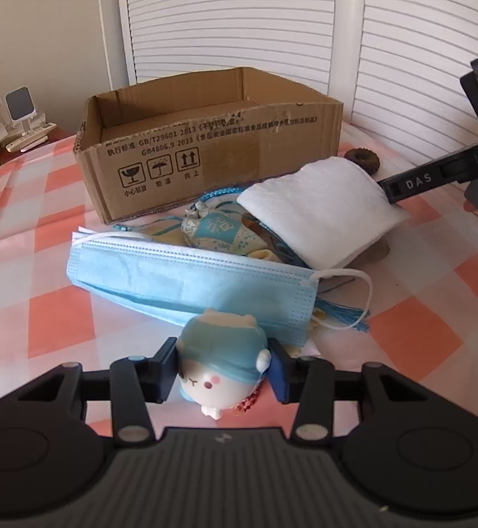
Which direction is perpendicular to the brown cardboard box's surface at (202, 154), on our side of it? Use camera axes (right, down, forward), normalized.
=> (0.39, 0.68, -0.62)
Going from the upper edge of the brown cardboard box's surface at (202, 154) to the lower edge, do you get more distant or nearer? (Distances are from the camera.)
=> more distant
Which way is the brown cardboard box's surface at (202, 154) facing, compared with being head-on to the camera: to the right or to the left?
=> right
